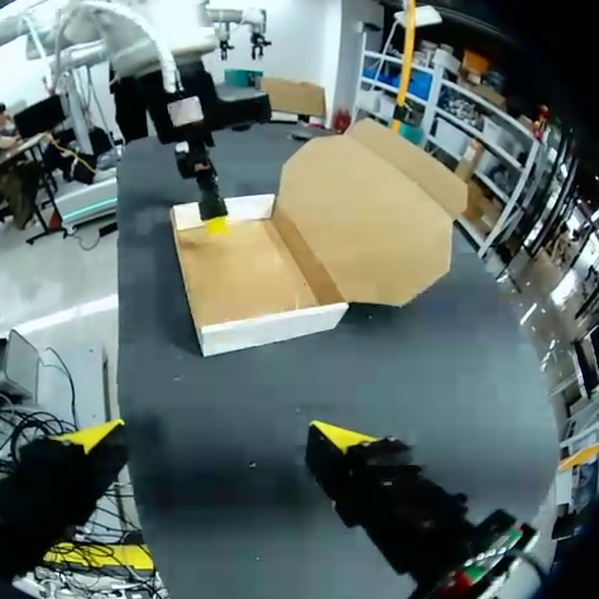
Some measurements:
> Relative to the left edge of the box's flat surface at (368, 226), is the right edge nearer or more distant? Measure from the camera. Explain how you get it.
Normal (right, down, forward): [-0.52, -0.25, -0.81]
Result: nearer
